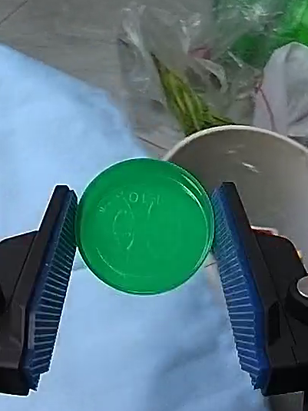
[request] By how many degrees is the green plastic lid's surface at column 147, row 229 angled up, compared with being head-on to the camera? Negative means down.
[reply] 7
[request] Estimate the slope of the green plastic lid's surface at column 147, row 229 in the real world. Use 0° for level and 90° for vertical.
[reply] 20 deg
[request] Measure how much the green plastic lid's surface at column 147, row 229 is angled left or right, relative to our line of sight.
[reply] 0 deg
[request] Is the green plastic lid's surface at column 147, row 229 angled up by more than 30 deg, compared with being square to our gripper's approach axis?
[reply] yes
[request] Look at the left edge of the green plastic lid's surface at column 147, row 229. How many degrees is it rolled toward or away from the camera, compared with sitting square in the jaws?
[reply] 1 deg away
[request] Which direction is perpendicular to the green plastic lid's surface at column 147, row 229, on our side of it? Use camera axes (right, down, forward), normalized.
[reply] [0.01, -0.16, -0.99]
